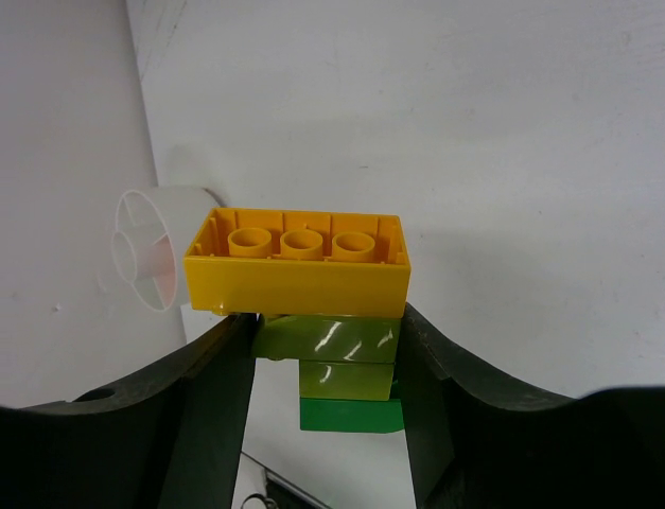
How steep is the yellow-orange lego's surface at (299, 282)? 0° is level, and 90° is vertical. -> 43 degrees.
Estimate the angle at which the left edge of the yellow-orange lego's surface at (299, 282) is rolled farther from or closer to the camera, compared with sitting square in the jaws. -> 0 degrees.
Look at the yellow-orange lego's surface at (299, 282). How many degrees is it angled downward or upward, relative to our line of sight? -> Downward by 35 degrees.
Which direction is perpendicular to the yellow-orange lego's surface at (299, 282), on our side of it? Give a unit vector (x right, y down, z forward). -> [-0.02, 0.52, -0.86]
